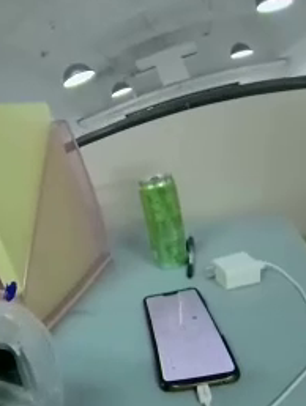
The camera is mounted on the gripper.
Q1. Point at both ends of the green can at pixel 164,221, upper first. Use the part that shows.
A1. 155,175 and 171,268

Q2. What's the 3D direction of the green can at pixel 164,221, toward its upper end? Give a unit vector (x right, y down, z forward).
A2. (-0.20, -0.94, -0.28)

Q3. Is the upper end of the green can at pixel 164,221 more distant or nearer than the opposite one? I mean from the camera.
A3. nearer

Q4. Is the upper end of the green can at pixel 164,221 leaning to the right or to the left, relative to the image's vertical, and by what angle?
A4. left by 10°

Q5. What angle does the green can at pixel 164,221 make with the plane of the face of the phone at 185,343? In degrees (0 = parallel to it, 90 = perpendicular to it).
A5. 88°

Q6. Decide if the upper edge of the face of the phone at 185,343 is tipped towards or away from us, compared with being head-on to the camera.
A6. away

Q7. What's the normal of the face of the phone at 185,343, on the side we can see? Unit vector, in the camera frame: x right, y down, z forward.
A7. (-0.21, -0.95, -0.23)

